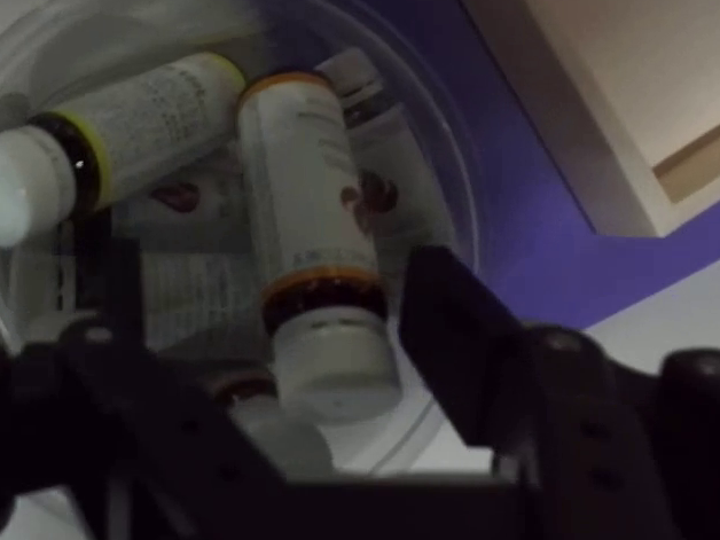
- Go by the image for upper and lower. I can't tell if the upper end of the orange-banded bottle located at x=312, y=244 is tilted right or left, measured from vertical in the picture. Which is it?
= left
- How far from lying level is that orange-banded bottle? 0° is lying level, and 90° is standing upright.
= 36°
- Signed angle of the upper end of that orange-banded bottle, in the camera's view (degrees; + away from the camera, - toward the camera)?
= 34
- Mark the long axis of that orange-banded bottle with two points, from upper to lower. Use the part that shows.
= x=278, y=73 and x=348, y=421
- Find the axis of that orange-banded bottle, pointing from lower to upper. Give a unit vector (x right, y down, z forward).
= x=-0.18, y=-0.85, z=0.50
